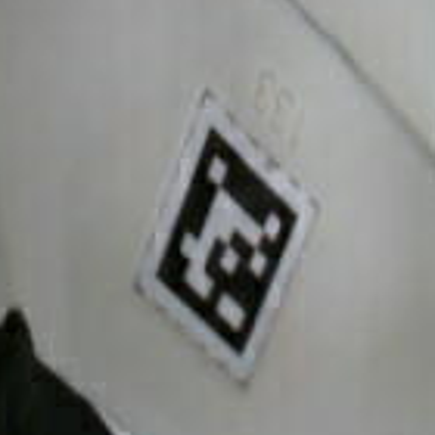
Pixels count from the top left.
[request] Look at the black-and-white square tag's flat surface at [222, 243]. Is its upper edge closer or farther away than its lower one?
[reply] Closer.
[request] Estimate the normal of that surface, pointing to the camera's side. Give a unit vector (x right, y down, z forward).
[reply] [-0.01, 0.42, -0.91]
